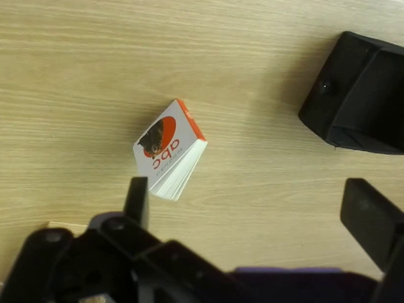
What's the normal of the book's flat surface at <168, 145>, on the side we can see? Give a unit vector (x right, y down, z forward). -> x=-0.67, y=-0.44, z=-0.59
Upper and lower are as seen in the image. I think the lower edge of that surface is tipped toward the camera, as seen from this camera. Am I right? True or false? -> True.
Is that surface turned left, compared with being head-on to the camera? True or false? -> True.
